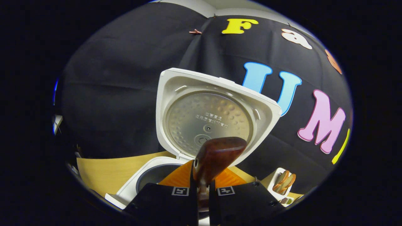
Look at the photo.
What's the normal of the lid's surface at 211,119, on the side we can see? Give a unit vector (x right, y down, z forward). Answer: [-0.20, 0.39, -0.90]
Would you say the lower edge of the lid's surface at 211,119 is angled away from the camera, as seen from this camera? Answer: Yes.
